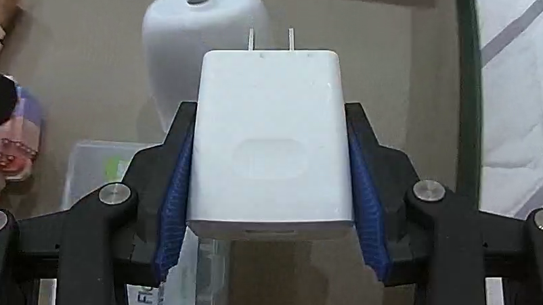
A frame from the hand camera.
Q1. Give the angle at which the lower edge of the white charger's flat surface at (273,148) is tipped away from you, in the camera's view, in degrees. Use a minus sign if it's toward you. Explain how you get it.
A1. Normal (right, down, forward): [0.01, -0.36, -0.93]
Result: -22

